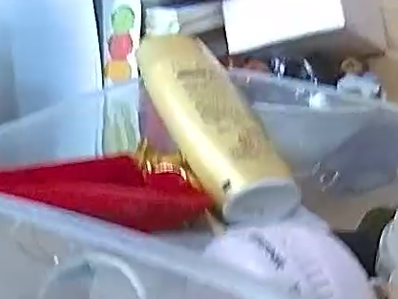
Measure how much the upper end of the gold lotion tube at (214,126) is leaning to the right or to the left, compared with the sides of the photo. 31 deg left
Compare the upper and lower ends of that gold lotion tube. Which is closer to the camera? lower
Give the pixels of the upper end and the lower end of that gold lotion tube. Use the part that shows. (154,32) and (270,223)
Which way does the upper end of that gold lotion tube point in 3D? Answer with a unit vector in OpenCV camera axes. (-0.38, -0.71, 0.58)
